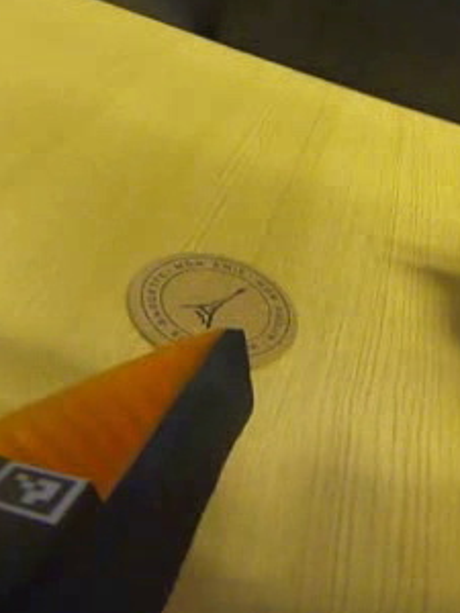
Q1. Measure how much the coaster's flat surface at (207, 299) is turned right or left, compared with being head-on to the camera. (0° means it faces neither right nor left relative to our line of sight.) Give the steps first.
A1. Normal (right, down, forward): (0.19, -0.60, -0.78)
Result: 12° right

